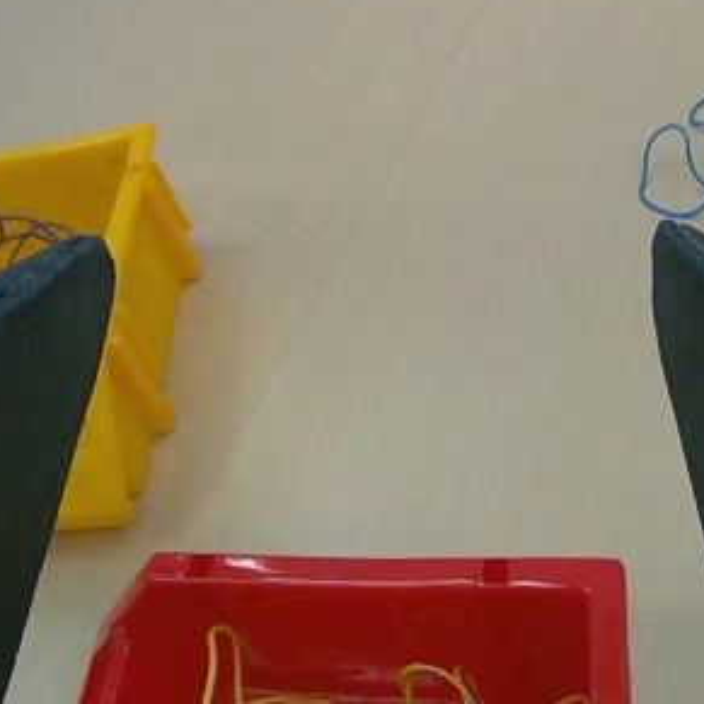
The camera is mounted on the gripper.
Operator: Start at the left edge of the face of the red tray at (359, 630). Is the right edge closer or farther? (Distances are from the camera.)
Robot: closer
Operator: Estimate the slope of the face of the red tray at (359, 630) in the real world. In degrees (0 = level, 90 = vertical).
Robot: 82°
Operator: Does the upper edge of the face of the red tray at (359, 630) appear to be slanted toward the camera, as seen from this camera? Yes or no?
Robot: yes
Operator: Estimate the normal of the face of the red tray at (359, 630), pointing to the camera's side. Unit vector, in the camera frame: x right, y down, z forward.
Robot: x=-0.21, y=0.72, z=-0.67
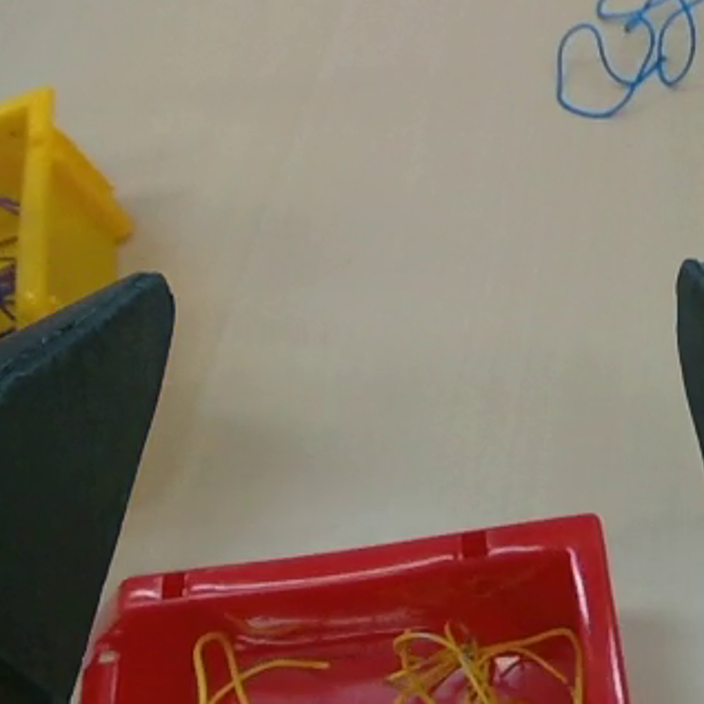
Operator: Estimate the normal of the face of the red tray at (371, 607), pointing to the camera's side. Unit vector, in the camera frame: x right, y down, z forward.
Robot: x=-0.04, y=0.84, z=-0.55
